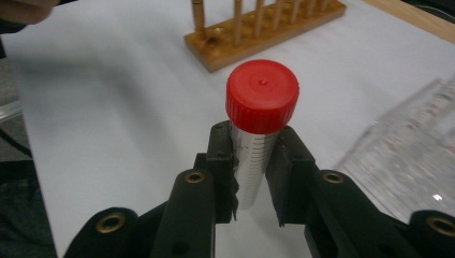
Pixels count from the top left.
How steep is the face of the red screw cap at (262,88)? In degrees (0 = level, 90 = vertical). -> 7°
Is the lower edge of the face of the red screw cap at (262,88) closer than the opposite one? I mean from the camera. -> Yes
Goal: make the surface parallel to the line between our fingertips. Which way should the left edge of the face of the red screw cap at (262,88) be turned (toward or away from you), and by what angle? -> Turn it 1° toward me
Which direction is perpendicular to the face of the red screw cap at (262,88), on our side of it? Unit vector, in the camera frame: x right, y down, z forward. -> (-0.01, -0.46, -0.89)
